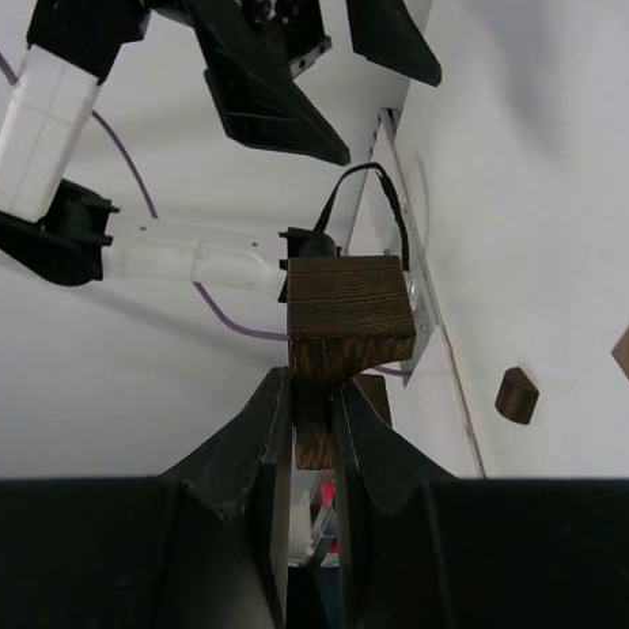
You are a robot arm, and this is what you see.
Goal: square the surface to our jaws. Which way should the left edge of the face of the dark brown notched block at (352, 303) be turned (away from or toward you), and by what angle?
Turn it 2° toward me
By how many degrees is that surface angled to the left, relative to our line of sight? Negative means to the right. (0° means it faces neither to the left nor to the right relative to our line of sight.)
0
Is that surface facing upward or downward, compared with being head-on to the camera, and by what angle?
47° upward
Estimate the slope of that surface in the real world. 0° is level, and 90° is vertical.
79°
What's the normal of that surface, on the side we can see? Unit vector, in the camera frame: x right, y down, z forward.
[-0.05, -0.71, -0.70]
